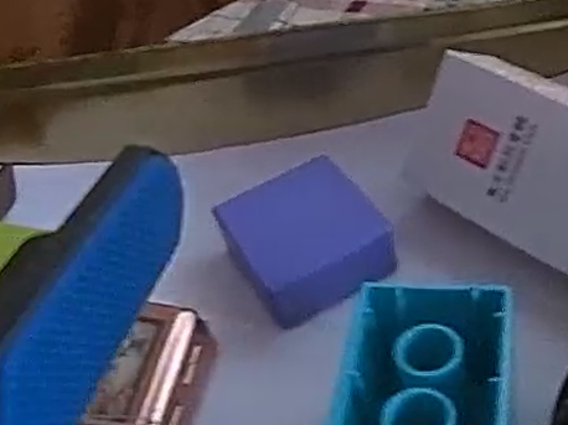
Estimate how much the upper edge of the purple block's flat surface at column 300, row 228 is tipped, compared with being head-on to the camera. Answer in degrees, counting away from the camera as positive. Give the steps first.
Normal (right, down, forward): x=-0.20, y=-0.66, z=-0.73
Result: 41
